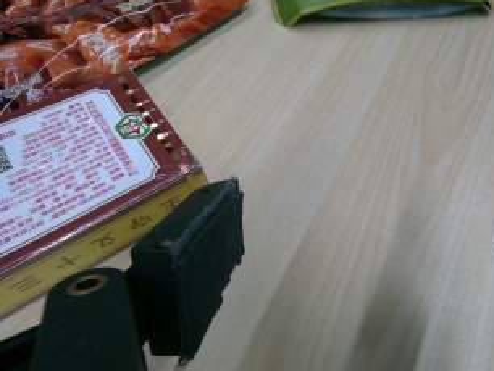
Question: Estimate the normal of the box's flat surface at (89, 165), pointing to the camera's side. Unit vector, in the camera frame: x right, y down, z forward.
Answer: [-0.11, -0.49, -0.86]

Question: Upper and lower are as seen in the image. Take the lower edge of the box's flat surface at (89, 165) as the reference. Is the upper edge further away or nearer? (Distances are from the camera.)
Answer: Further away

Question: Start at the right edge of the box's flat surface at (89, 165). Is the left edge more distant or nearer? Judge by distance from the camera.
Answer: More distant

